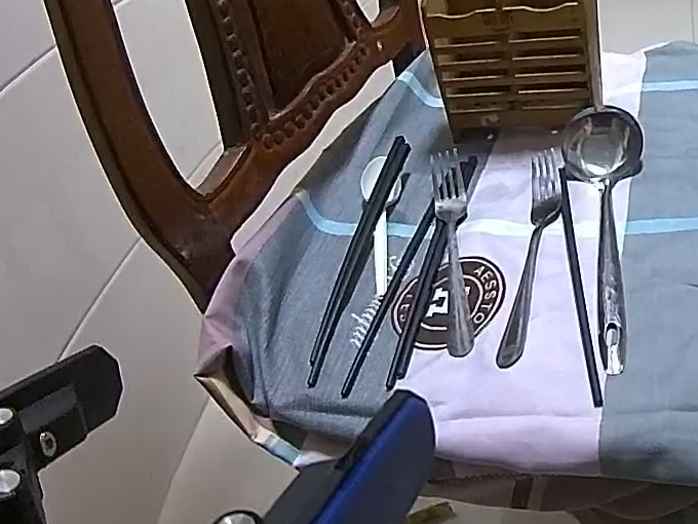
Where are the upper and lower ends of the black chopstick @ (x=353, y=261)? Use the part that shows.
(x=406, y=137) and (x=309, y=387)
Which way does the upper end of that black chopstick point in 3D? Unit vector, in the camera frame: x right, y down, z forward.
(0.31, -0.72, 0.62)
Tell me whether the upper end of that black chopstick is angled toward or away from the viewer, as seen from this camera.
Away
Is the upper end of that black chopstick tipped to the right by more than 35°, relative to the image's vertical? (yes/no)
No
